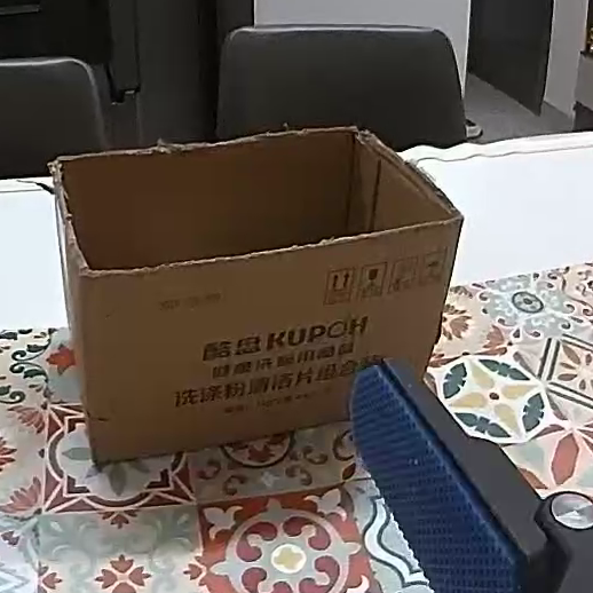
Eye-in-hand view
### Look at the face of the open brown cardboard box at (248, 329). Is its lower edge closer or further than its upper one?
Further.

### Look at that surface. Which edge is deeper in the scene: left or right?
Right.

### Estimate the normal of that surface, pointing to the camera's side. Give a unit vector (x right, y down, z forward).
(0.35, 0.58, -0.73)

